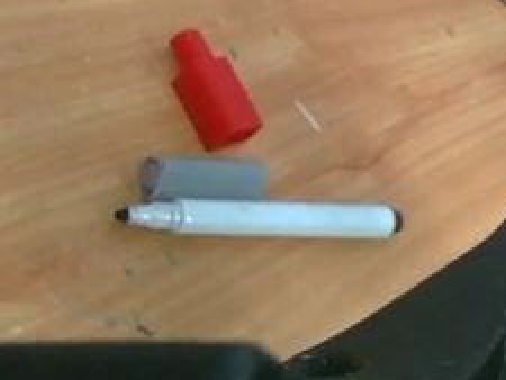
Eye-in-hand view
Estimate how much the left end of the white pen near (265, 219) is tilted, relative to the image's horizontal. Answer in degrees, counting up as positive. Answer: 1
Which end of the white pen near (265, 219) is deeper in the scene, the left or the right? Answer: The right end.
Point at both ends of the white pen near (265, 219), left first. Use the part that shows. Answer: (115, 215) and (401, 222)
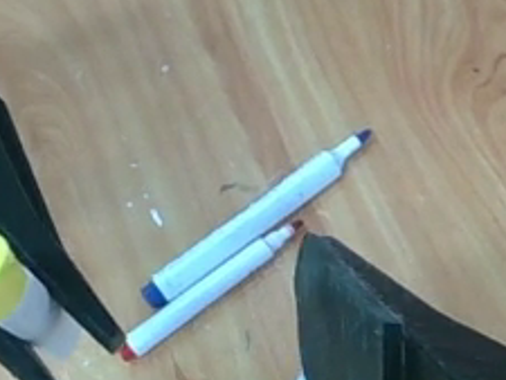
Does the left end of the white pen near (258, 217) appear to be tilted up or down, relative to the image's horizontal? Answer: Down.
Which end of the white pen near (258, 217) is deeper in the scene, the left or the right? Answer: The right end.
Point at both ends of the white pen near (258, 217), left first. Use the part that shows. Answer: (145, 299) and (372, 134)
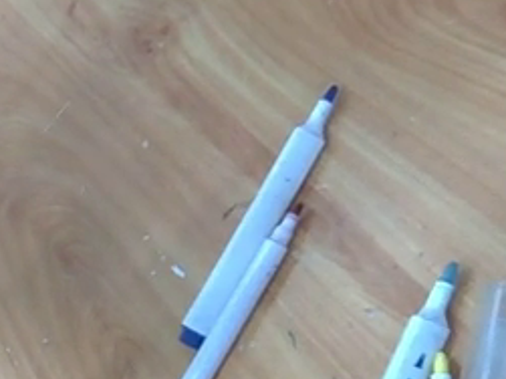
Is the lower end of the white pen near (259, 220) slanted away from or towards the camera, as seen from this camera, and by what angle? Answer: Towards the camera by 4°.
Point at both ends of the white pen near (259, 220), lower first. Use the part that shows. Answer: (186, 344) and (338, 87)
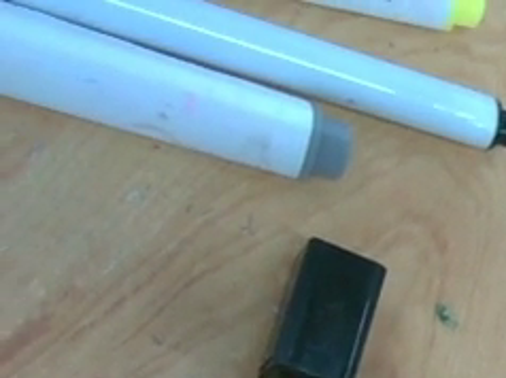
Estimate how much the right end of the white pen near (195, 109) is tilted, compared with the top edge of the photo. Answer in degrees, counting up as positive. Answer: -15
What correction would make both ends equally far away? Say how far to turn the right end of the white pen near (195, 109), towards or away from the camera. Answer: 0°.
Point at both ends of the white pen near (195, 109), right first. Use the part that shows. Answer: (349, 150) and (1, 54)
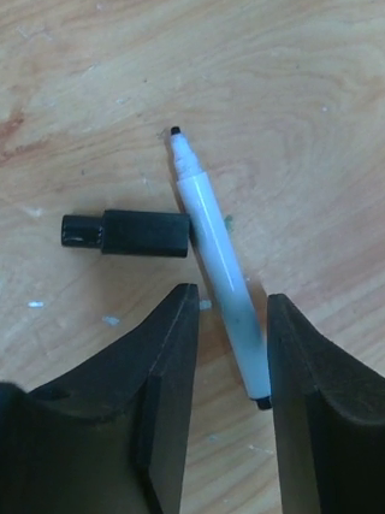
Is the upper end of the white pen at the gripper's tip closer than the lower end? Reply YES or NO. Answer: YES
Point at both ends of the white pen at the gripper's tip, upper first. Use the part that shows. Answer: (174, 127) and (270, 408)
